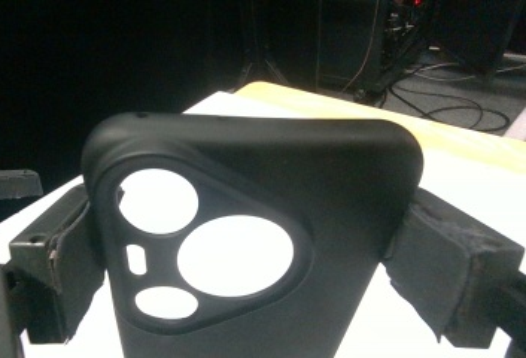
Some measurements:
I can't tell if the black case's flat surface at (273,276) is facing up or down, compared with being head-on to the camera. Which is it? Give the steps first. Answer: Normal (right, down, forward): [0.17, 0.44, -0.88]
Result: Down.
